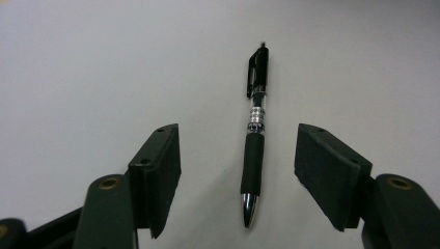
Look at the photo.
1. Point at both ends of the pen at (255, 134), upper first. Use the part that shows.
(259, 43) and (249, 228)
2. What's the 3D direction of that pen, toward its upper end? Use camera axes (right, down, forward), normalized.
(0.13, -0.82, 0.55)
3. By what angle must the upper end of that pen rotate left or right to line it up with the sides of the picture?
turn it left by 3°
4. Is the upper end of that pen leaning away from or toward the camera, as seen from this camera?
away
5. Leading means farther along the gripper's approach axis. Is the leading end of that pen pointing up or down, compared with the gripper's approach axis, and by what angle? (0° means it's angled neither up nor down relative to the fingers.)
up by 39°
